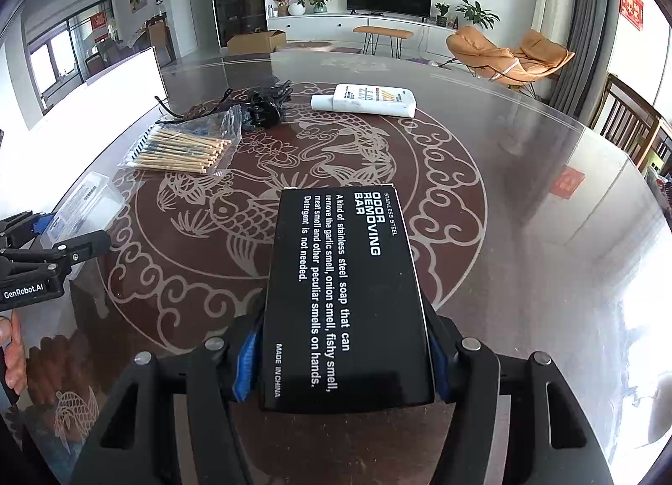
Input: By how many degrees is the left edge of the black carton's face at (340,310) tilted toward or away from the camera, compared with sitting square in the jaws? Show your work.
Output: Normal (right, down, forward): (-0.02, -0.61, -0.79)
Line between the fingertips: (1.00, 0.00, -0.01)
Result: Away from the camera by 1 degree.
